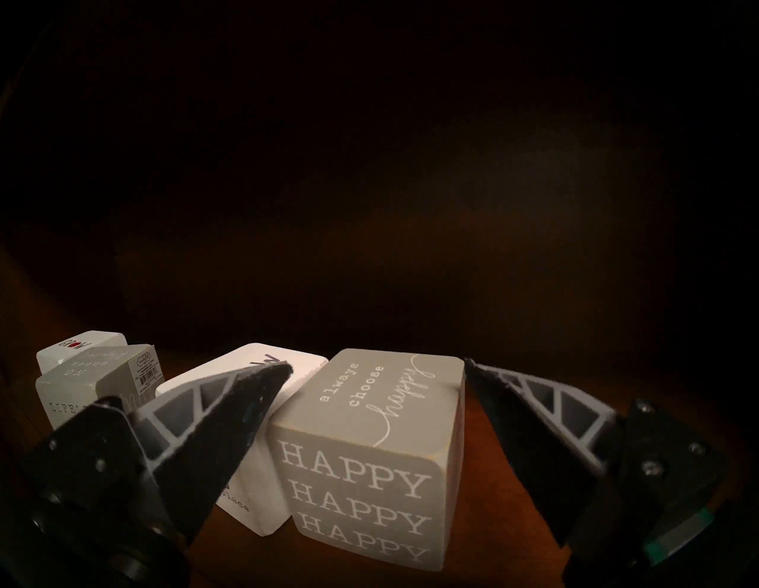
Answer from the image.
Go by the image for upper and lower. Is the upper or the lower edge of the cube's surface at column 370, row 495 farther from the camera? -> The lower edge.
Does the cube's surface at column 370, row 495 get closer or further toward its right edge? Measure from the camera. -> Closer.
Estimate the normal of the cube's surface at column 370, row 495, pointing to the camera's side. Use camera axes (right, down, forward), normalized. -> x=-0.30, y=0.31, z=-0.90
